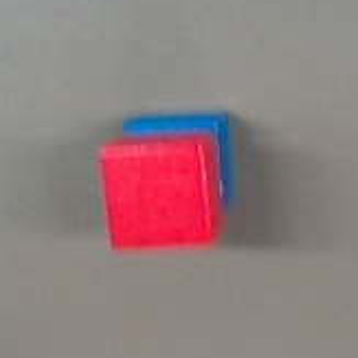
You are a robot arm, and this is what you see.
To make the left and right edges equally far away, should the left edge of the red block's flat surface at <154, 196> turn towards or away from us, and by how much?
turn it towards us by 16°
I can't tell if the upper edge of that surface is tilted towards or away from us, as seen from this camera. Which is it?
towards
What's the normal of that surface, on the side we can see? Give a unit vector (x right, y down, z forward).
x=-0.25, y=0.17, z=-0.95
